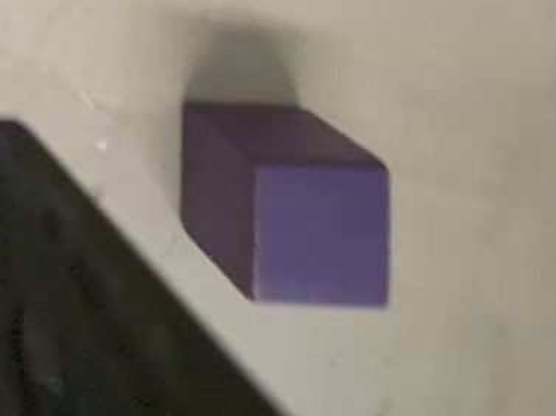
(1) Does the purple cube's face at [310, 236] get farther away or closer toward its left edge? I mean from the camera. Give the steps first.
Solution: Normal (right, down, forward): [0.48, 0.40, -0.78]
Result: Closer
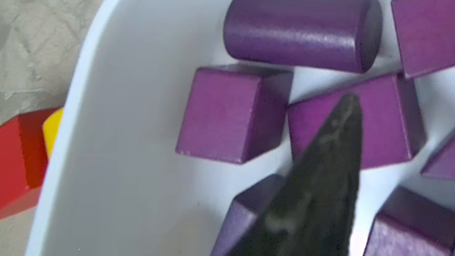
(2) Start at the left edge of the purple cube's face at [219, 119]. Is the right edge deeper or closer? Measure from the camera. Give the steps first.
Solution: Normal (right, down, forward): [-0.53, 0.13, -0.84]
Result: Closer
